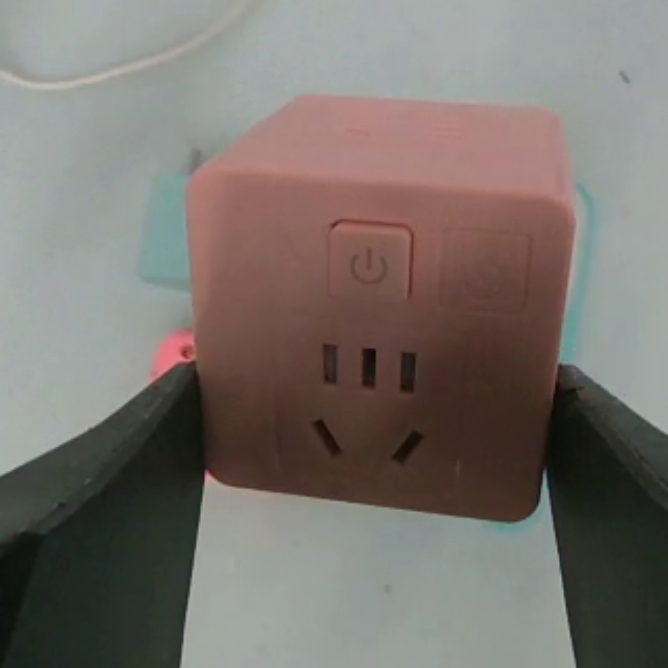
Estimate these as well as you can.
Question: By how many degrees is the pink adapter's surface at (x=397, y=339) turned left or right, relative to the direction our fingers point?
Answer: Left by 6°.

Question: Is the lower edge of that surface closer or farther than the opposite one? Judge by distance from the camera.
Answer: Farther.

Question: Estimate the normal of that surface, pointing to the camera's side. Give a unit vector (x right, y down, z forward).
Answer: x=-0.16, y=0.40, z=-0.90

